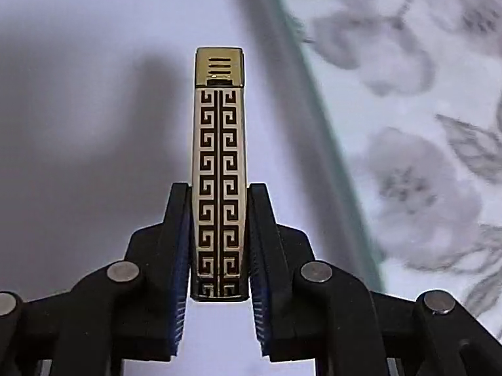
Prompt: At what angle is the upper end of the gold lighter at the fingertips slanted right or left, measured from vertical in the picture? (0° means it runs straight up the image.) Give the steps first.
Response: Ends: upper (219, 47); lower (219, 301)
Result: 0°.

